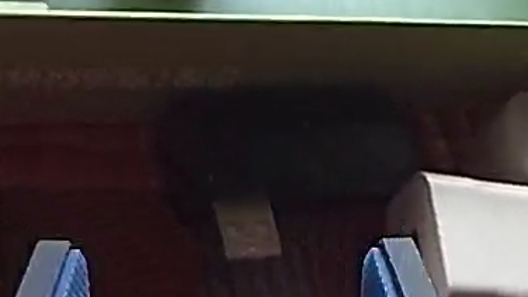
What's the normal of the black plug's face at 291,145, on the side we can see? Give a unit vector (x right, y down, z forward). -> [0.36, -0.39, -0.85]
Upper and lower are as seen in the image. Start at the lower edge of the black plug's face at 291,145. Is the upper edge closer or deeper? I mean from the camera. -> Deeper.
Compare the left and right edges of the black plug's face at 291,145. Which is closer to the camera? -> Left.
